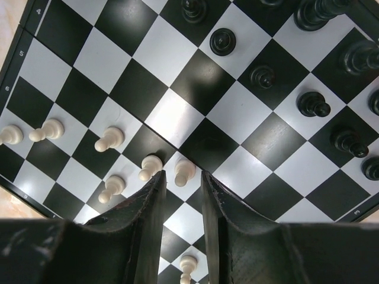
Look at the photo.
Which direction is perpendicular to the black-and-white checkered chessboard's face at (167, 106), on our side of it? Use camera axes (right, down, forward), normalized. x=-0.15, y=0.34, z=-0.93
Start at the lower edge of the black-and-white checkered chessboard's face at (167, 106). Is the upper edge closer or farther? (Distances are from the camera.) closer
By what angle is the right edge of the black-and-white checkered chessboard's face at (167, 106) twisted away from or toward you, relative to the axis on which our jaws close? 9 degrees toward
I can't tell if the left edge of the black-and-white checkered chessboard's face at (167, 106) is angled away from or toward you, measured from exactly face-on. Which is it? away
